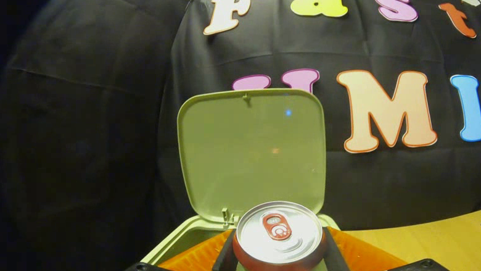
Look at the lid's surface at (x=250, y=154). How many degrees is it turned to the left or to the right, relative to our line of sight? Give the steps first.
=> Normal (right, down, forward): (-0.15, 0.13, -0.98)
Result: left by 6 deg
